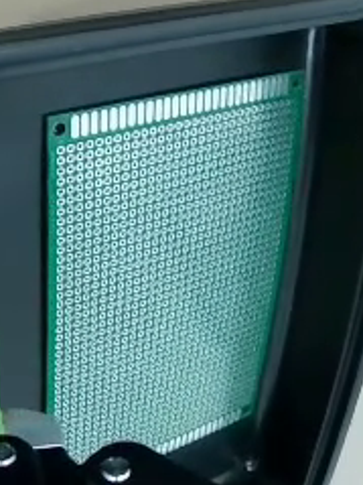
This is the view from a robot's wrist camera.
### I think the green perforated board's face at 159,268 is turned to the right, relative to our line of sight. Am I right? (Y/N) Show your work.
Normal (right, down, forward): x=0.53, y=0.44, z=-0.72
Result: Y

